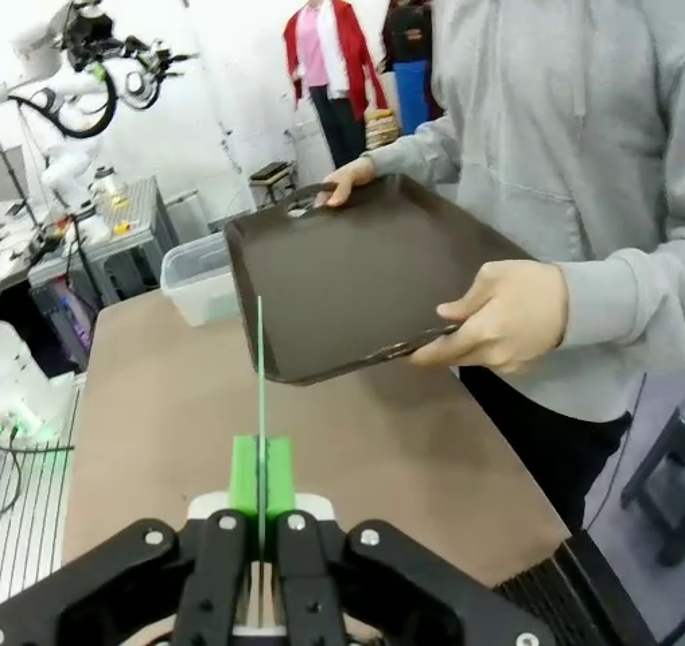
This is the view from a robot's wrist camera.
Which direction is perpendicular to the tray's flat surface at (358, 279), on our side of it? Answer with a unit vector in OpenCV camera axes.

(-0.16, -0.79, -0.59)

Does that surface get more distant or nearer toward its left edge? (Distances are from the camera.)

More distant.

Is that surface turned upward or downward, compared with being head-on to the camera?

Up.

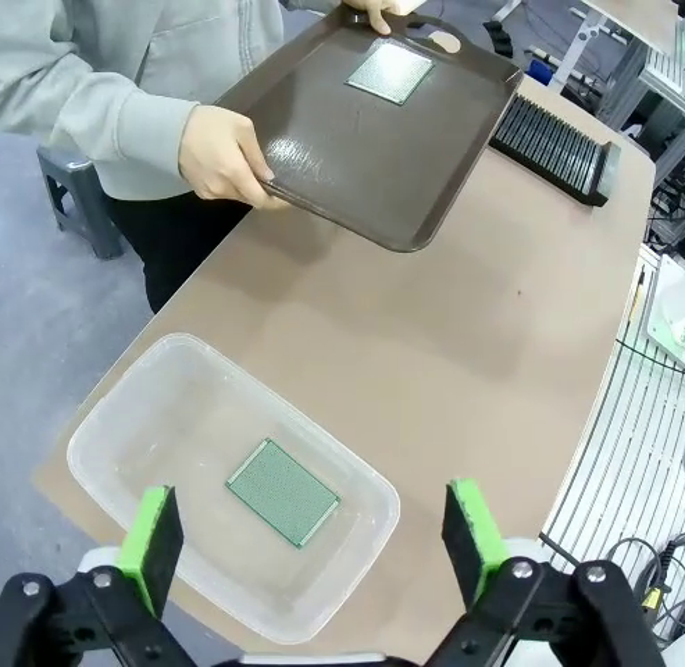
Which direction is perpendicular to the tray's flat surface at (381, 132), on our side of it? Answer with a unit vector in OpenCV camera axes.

(0.04, -0.41, -0.91)

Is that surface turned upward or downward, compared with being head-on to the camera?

Up.

